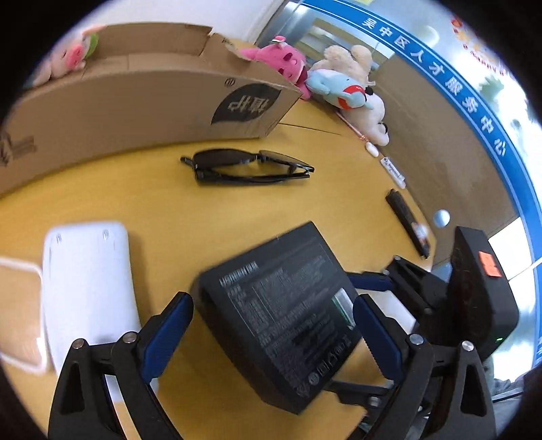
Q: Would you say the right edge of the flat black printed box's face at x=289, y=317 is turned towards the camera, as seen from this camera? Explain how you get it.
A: Normal (right, down, forward): [0.45, -0.49, -0.75]
Result: no
